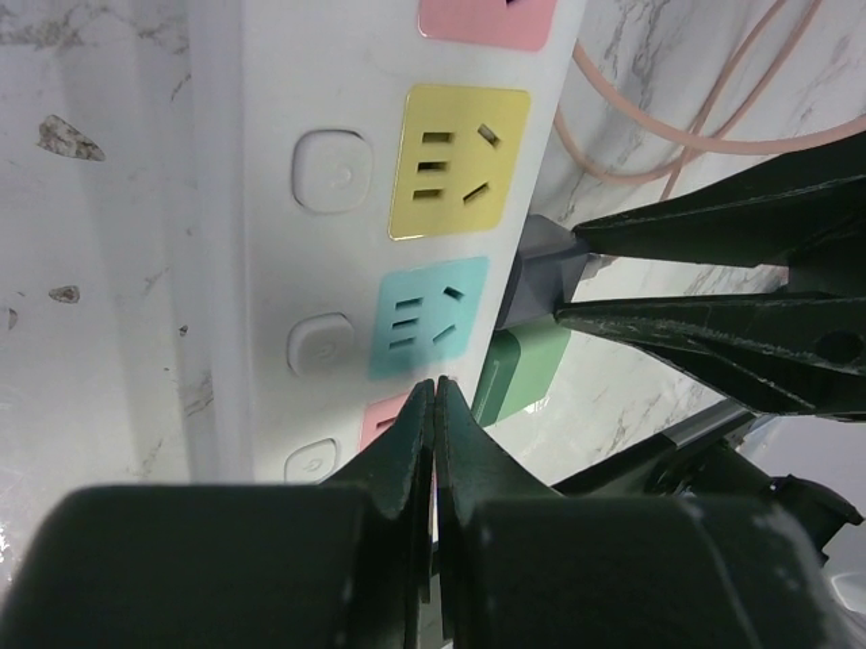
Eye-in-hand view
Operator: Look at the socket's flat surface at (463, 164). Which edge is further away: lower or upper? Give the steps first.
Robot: Normal (right, down, forward): [0.56, 0.54, -0.63]
Result: Lower.
